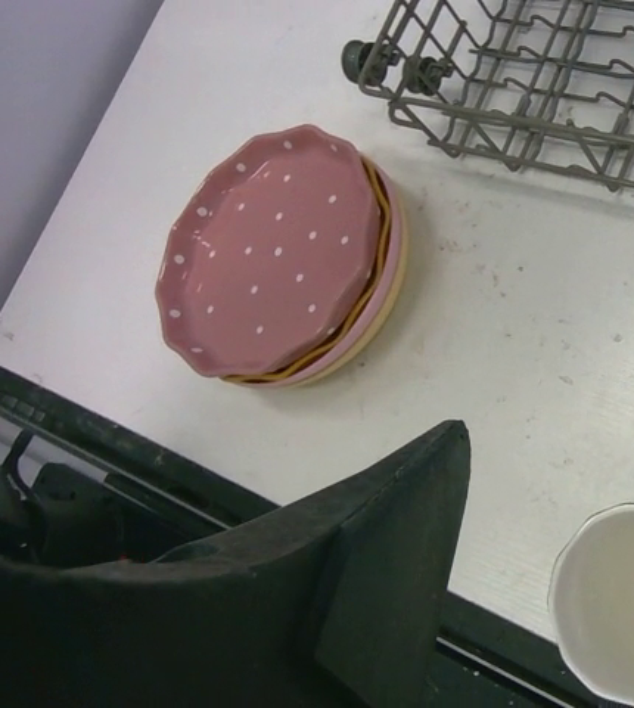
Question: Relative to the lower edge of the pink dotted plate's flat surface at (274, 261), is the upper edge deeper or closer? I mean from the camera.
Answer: deeper

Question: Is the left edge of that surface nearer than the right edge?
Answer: no

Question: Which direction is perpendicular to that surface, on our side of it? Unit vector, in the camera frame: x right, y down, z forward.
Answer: x=-0.69, y=-0.26, z=-0.67

